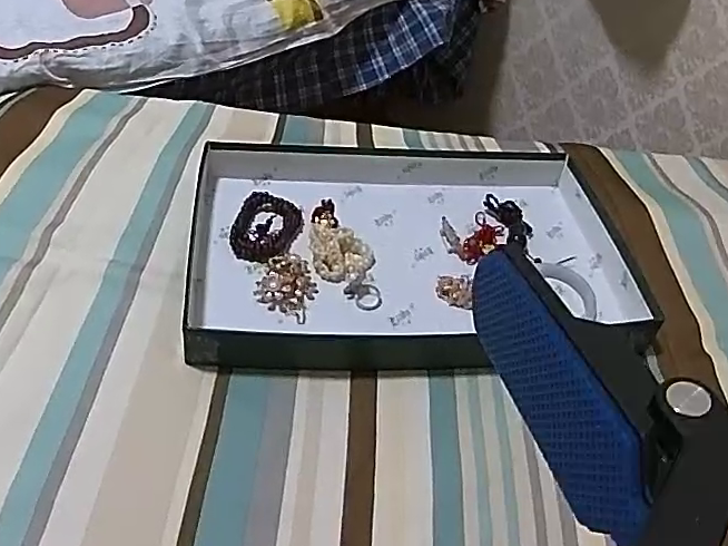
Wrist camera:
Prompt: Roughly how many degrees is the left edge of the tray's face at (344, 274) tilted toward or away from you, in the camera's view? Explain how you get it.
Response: Normal (right, down, forward): [0.17, -0.72, -0.67]
Result: 13 degrees toward

